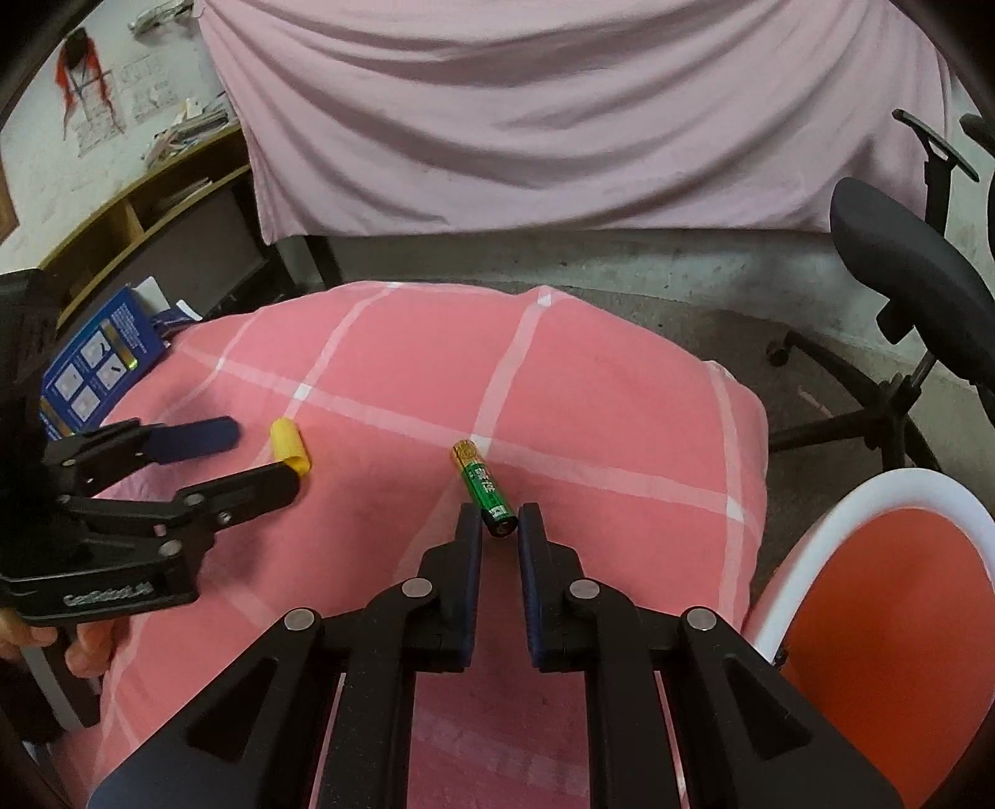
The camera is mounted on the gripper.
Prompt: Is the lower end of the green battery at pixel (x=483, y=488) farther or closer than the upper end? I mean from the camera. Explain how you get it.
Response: Ends: lower (x=509, y=534); upper (x=458, y=442)
Axis, upper to lower (right, down, forward): (0.43, 0.59, -0.68)
Result: closer

